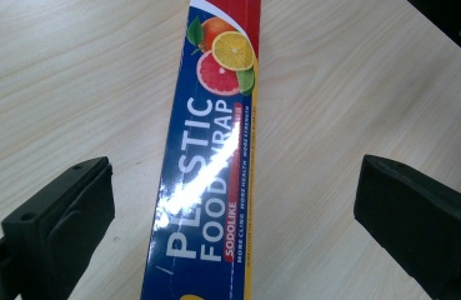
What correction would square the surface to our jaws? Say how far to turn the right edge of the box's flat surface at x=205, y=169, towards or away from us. Turn it towards us by 9°
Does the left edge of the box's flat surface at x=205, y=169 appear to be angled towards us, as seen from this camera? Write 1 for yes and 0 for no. 1
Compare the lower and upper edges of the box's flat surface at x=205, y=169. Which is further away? Upper
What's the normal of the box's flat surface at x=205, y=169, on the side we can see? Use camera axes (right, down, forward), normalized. (0.24, -0.36, -0.90)
